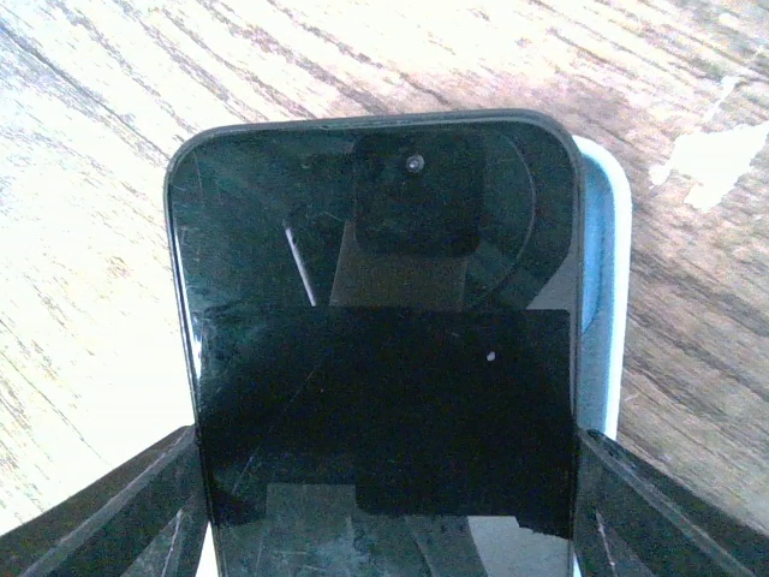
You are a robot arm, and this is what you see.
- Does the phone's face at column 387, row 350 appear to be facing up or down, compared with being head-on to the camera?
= down
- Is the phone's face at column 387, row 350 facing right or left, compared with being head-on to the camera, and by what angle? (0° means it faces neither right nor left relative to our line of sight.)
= 4° left
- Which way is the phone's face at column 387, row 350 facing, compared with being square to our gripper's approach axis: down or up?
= up
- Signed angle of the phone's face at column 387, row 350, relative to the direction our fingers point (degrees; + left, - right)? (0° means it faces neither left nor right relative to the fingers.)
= 4
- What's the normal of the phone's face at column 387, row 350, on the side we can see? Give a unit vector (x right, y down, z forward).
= x=-0.08, y=0.10, z=-0.99
